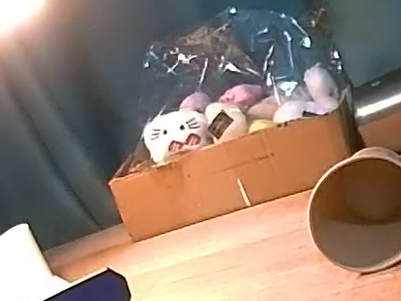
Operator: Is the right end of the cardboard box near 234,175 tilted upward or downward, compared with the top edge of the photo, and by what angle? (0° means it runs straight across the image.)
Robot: Upward by 19 degrees.
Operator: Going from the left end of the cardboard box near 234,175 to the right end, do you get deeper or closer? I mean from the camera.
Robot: Closer.
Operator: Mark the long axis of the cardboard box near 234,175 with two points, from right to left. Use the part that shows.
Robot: 354,136 and 118,219
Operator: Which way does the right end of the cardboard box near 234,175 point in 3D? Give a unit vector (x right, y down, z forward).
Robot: x=0.88, y=-0.28, z=-0.38
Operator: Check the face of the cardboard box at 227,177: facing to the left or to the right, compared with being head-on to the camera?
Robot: To the left.
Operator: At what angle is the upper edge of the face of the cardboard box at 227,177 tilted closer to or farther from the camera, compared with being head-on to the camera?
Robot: Closer to the camera by 24 degrees.
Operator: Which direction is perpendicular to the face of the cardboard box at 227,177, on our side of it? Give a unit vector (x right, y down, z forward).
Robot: x=-0.27, y=0.35, z=-0.89
